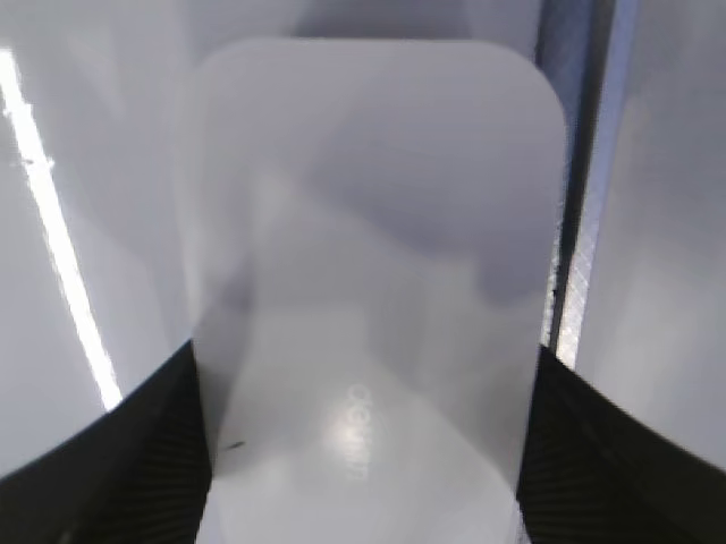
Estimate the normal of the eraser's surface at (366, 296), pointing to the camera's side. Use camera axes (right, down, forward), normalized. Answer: [-0.04, 0.36, -0.93]
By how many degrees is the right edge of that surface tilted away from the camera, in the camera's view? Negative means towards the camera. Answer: -2
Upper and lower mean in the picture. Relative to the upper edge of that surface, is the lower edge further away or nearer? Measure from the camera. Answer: further away
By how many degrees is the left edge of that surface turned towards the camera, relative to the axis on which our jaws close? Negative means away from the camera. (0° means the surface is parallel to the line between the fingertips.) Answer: -4
